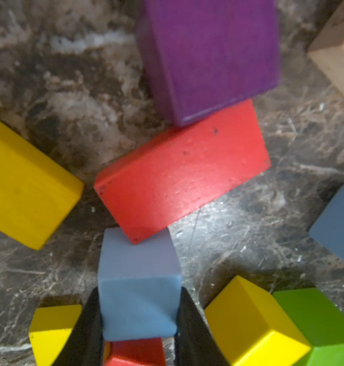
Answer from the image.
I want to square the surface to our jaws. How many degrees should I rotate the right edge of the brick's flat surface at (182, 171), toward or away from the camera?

turn it 6° toward the camera

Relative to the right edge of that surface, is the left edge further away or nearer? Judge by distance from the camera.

nearer

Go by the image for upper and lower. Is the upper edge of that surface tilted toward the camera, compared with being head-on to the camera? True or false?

true

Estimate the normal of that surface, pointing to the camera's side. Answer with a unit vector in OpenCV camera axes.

[0.24, 0.38, -0.89]

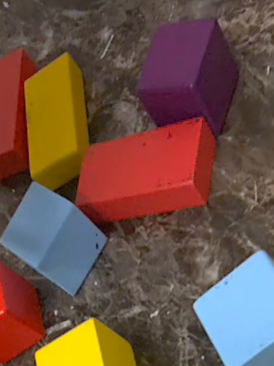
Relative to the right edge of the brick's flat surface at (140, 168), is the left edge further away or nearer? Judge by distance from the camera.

further away

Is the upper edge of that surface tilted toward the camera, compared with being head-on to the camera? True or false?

false

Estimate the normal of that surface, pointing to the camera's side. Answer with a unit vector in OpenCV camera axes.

[-0.50, -0.52, -0.69]

